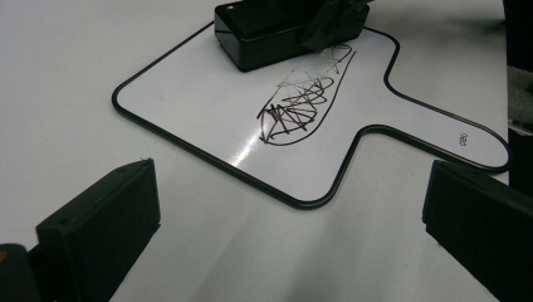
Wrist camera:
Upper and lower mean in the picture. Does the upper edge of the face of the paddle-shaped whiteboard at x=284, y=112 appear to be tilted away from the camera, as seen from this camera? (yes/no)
yes

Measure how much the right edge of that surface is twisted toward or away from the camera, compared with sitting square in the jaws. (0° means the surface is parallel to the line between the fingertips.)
3° away from the camera

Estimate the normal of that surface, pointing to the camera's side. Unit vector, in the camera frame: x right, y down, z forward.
x=0.06, y=-0.60, z=-0.80

